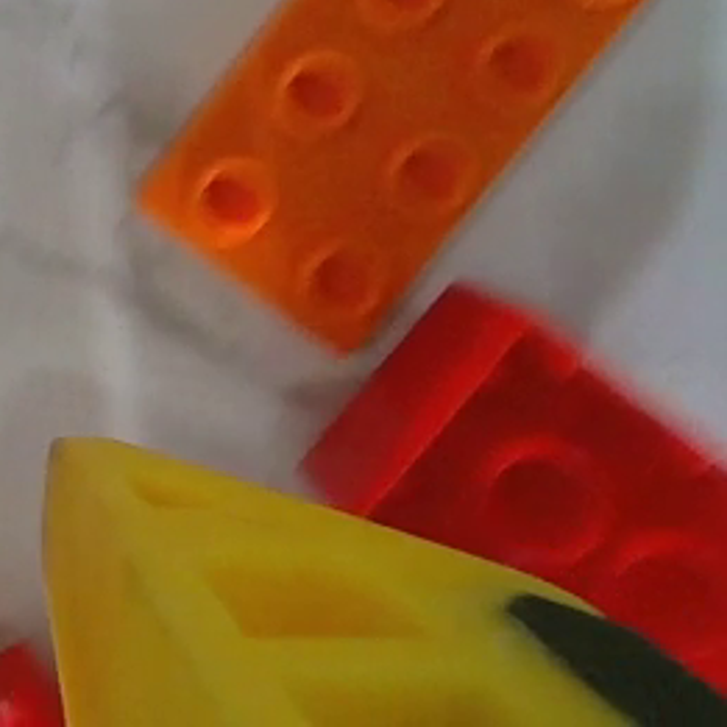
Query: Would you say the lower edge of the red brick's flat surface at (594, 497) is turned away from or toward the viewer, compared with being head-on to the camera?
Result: away
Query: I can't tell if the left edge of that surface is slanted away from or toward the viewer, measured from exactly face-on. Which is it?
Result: toward
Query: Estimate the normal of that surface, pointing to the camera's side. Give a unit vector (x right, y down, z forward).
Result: x=0.23, y=0.23, z=-0.95
